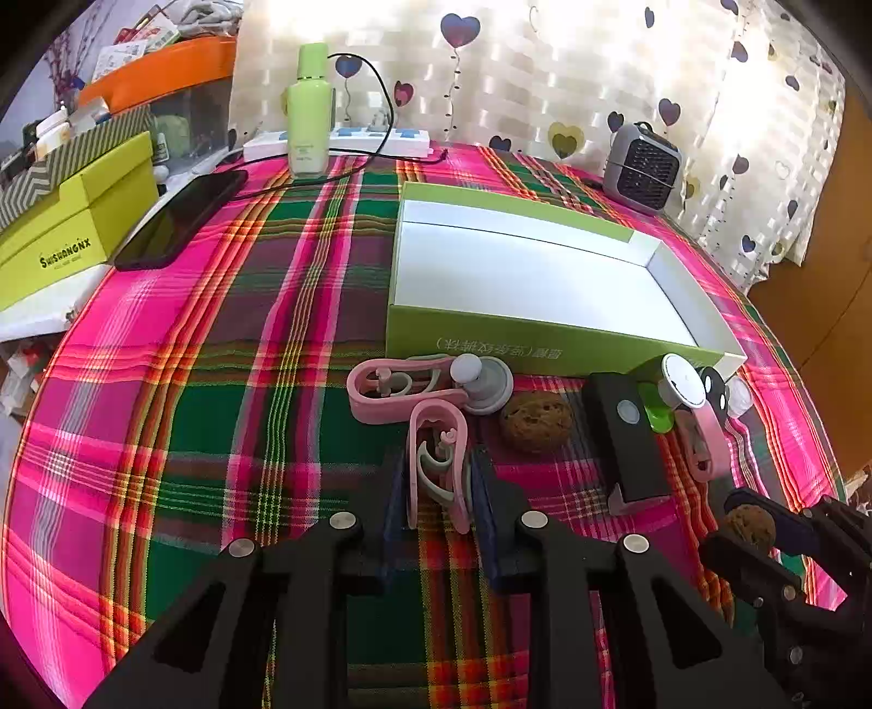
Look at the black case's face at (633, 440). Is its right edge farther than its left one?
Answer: yes
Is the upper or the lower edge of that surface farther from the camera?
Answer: the upper edge
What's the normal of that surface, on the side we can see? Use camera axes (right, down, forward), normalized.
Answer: [0.10, -0.66, -0.75]
